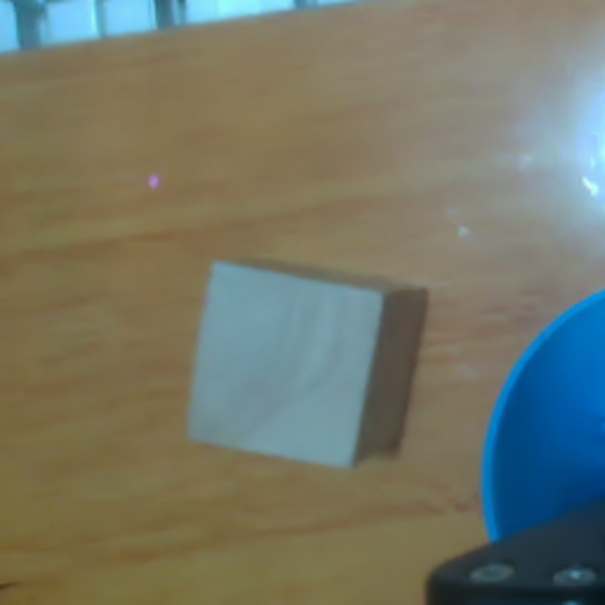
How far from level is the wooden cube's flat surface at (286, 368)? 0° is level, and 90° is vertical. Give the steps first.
Normal (right, down, forward): (-0.33, 0.08, -0.94)
Up: (-0.33, 0.06, -0.94)
Result: 2°
